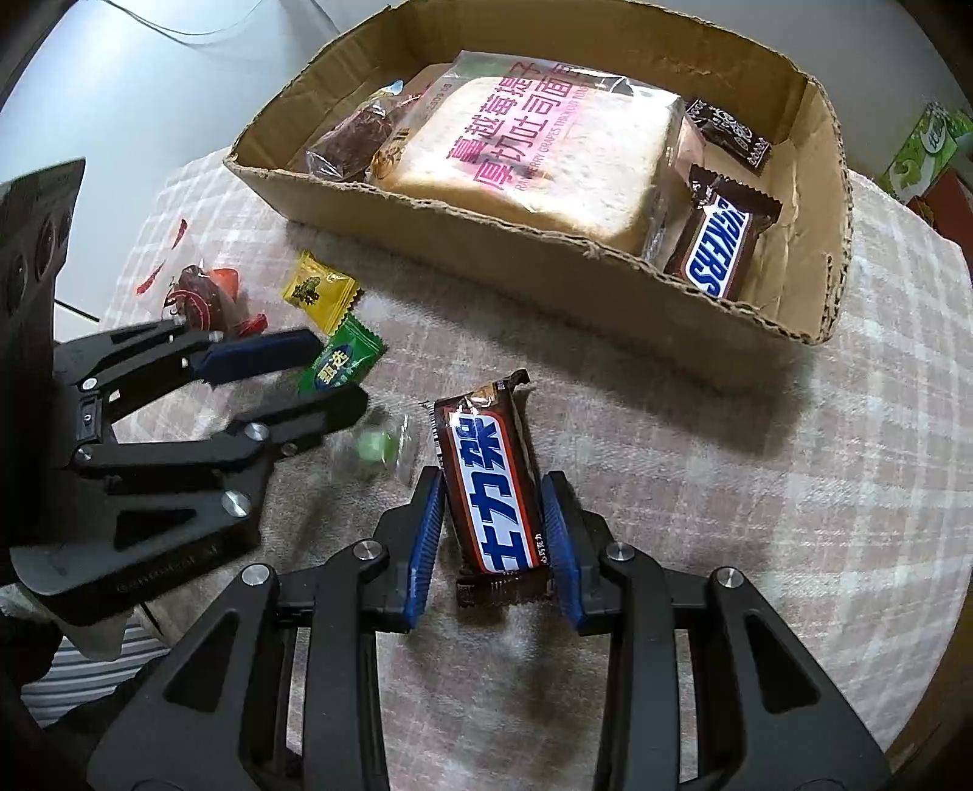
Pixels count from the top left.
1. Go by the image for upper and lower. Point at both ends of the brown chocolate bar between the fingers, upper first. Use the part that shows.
(466, 378) and (514, 603)
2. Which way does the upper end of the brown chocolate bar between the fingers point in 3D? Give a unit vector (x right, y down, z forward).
x=-0.20, y=-0.95, z=0.26
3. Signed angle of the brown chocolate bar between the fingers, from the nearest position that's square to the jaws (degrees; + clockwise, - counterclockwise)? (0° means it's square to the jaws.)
-14
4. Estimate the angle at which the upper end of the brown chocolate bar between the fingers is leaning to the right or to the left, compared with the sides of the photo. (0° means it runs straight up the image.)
12° left
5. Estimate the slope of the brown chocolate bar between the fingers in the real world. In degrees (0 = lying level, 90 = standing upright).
0°
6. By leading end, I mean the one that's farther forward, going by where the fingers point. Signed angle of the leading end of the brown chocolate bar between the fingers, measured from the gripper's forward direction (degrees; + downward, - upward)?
-58
